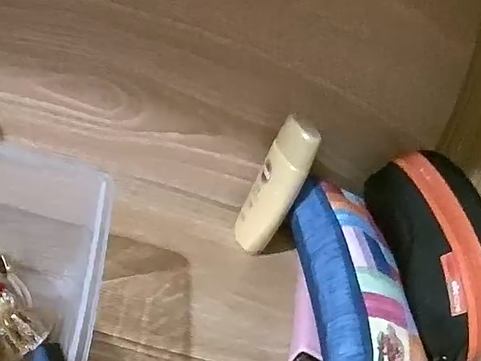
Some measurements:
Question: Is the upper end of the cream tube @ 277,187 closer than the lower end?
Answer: yes

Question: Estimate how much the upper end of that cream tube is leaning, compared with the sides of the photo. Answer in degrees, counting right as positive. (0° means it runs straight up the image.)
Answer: 27

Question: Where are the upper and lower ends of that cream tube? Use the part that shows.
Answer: 307,123 and 243,249

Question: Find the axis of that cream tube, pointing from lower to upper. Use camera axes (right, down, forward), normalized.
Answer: x=0.41, y=-0.80, z=-0.44

